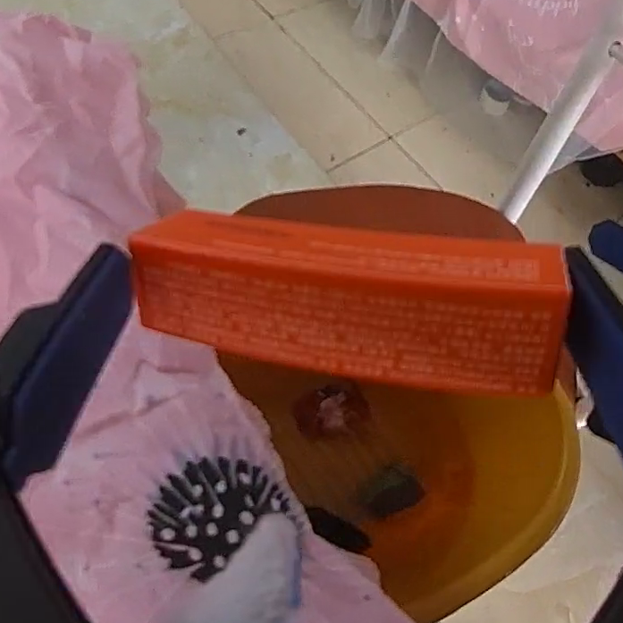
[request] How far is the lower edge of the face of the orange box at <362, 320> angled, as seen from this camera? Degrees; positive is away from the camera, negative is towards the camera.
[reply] 27
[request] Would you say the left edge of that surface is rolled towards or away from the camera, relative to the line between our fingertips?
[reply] away
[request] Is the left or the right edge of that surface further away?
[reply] left
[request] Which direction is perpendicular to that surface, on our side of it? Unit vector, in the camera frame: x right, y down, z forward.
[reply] x=-0.30, y=0.43, z=-0.85
